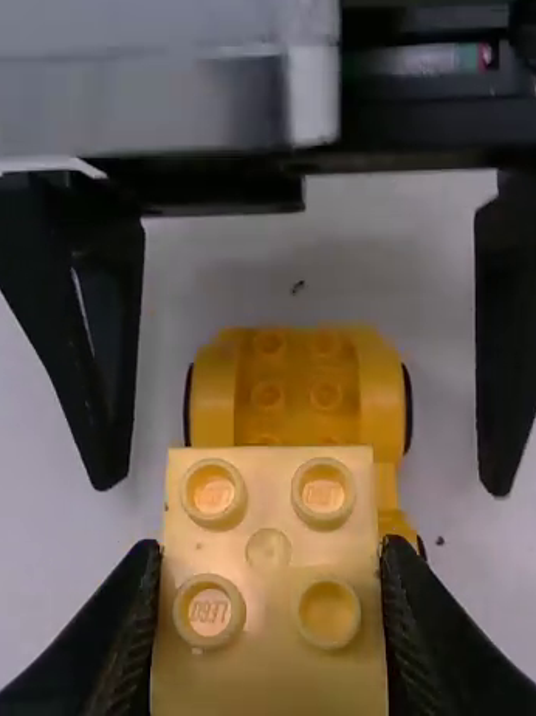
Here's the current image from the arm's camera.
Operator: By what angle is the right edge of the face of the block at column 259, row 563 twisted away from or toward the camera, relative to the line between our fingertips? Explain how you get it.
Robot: Normal (right, down, forward): [-0.03, -0.42, -0.91]
Line between the fingertips: [1.00, -0.01, -0.01]
Result: Toward the camera by 1°
